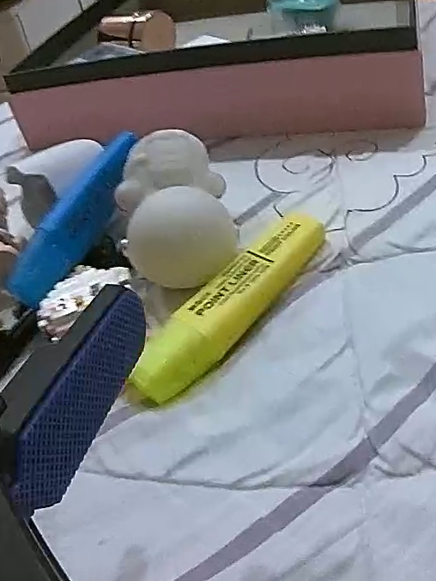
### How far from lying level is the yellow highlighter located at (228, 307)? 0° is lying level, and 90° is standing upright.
1 degree

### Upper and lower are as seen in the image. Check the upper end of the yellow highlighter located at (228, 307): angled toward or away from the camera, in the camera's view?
away from the camera

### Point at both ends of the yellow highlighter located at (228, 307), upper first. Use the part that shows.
(316, 218) and (140, 395)

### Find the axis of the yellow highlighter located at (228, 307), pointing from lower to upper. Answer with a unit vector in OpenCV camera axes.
[0.67, -0.65, 0.36]

